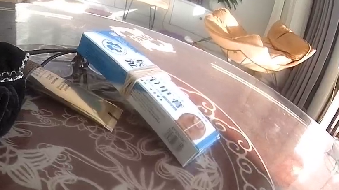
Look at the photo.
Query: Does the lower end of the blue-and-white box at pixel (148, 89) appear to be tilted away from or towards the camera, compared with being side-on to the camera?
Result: towards the camera
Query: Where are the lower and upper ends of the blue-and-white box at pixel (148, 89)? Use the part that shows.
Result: (202, 154) and (85, 32)
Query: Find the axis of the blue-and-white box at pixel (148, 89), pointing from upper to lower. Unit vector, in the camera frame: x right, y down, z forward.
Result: [0.67, 0.69, -0.27]
